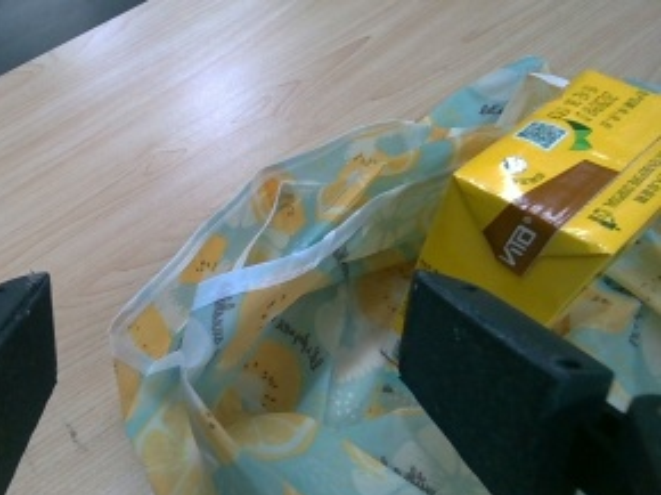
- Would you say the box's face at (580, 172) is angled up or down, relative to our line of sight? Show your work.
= Normal (right, down, forward): (0.10, -0.58, -0.81)
Result: up
